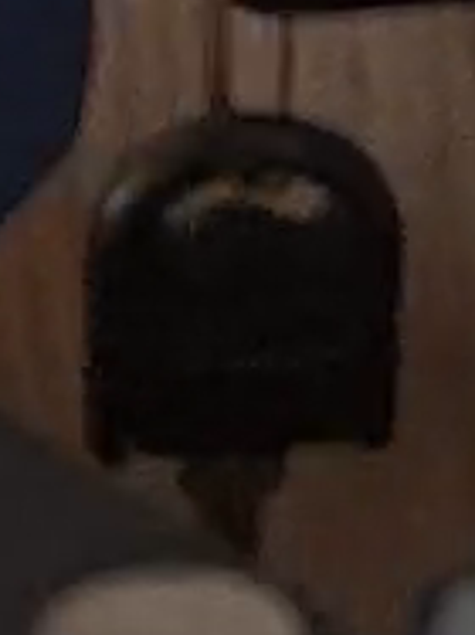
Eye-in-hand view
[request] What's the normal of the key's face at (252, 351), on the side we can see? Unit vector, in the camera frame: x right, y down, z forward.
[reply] x=-0.04, y=0.45, z=-0.89
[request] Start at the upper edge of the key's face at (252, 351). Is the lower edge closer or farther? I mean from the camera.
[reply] farther
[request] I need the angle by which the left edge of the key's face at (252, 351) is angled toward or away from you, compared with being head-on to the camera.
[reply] 2° away
